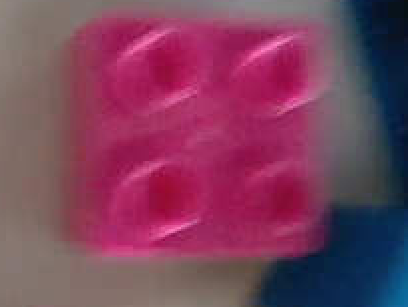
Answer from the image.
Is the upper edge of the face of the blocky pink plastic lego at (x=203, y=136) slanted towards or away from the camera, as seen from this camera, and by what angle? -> 1 degree away from the camera
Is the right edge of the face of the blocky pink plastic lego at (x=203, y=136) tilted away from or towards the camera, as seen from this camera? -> away from the camera
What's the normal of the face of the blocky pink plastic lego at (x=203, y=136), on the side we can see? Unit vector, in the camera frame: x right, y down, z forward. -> x=0.31, y=0.01, z=-0.95
